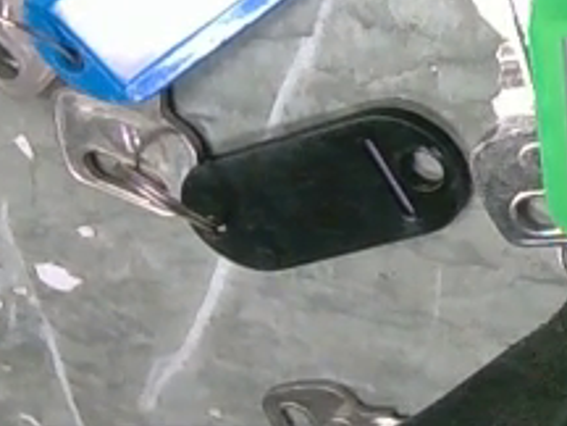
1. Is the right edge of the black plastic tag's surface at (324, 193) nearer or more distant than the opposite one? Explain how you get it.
Normal (right, down, forward): x=-0.43, y=0.57, z=-0.70
Result: nearer
